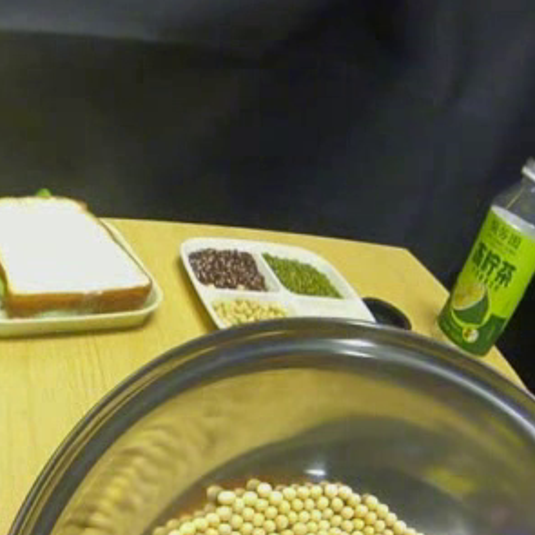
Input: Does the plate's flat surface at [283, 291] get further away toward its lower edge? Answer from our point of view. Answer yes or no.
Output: No.
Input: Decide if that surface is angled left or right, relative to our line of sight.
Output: Right.
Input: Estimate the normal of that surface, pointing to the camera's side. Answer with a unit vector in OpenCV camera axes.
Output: (0.27, -0.86, -0.44)
